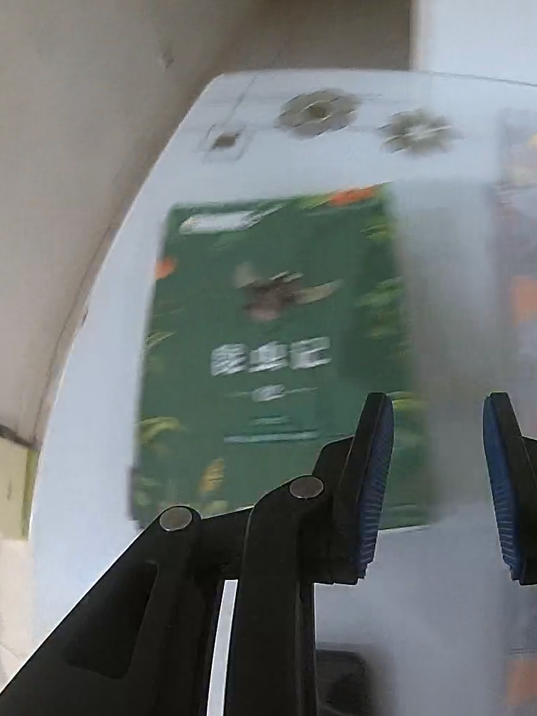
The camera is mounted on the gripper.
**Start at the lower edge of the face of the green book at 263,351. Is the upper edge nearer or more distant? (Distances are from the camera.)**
more distant

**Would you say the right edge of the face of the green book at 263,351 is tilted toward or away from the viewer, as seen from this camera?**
toward the viewer

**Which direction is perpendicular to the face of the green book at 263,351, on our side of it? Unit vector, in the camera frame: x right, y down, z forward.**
x=-0.26, y=-0.37, z=-0.89

